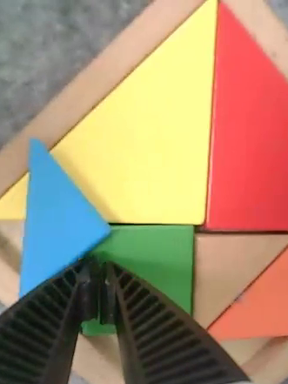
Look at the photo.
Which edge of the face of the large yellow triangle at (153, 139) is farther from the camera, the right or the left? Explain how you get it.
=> Normal (right, down, forward): x=0.14, y=0.09, z=-0.99
Result: The right edge.
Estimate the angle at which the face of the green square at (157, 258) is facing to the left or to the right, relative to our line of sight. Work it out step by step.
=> Normal (right, down, forward): x=0.05, y=0.11, z=-0.99
Result: To the right by 5 degrees.
